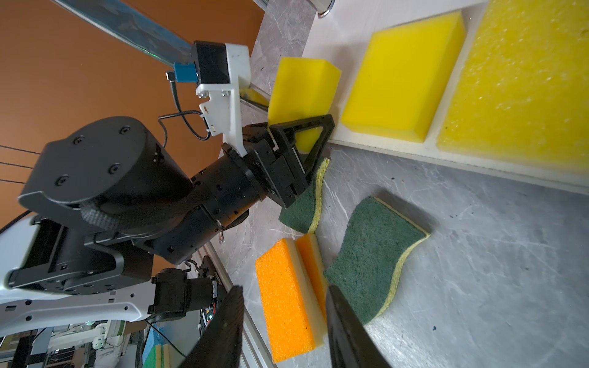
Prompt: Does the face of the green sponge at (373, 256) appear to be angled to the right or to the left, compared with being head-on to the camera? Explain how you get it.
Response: Normal (right, down, forward): [-0.73, -0.20, -0.66]
Result: left

